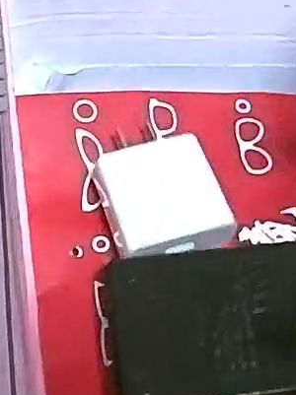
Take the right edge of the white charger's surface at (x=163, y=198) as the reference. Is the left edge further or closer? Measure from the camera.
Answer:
Closer.
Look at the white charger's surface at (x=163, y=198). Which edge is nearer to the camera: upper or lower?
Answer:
Lower.
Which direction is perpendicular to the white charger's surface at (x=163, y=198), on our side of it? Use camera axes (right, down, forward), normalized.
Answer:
(0.12, -0.56, -0.82)
